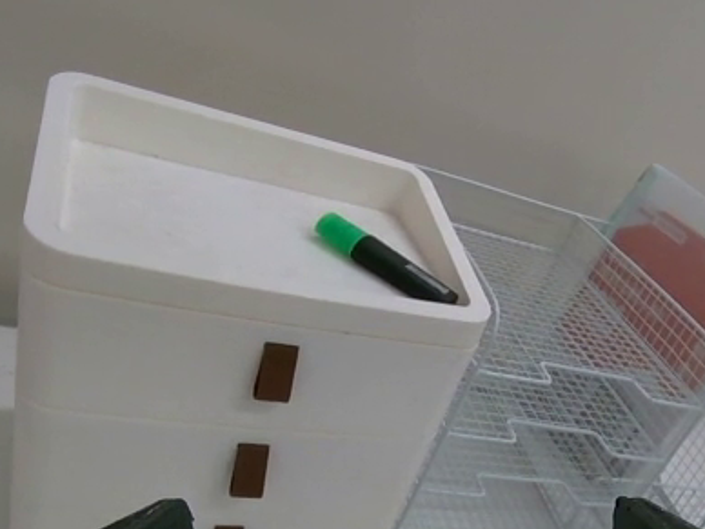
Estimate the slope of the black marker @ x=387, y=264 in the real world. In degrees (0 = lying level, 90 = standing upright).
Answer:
2 degrees
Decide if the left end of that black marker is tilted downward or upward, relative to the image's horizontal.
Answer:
Up
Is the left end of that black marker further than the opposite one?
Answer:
Yes
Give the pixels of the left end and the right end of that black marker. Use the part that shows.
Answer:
x=318, y=221 and x=453, y=305
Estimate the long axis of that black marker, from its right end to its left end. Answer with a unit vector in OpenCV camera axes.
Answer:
x=-0.79, y=-0.48, z=0.37
